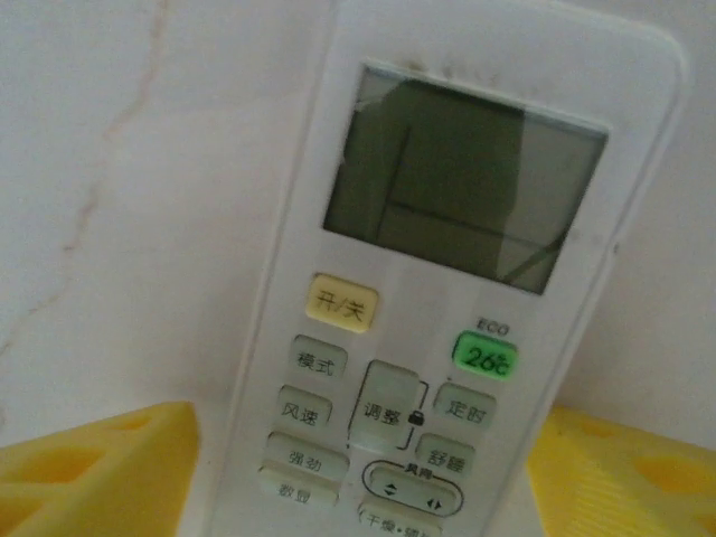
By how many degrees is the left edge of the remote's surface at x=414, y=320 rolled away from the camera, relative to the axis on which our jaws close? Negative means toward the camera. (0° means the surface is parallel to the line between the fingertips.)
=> 7
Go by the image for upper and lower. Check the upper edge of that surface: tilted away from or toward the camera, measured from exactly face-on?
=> Toward.
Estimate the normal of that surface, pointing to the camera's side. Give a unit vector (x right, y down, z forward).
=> [-0.13, 0.20, -0.97]
